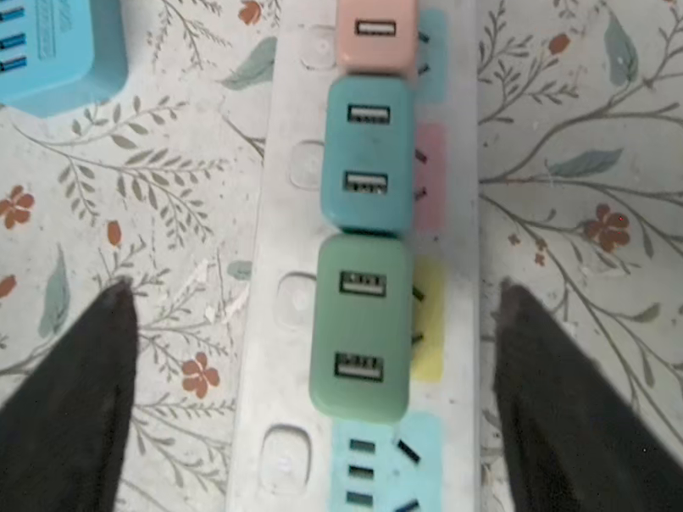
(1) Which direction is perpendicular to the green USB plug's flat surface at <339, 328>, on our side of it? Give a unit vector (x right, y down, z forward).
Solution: (-0.04, 0.02, -1.00)
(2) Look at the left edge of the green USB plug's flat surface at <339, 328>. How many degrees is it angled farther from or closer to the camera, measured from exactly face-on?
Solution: 2° farther from the camera
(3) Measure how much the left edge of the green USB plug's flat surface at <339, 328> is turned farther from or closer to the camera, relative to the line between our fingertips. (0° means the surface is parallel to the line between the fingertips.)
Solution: 5° farther from the camera
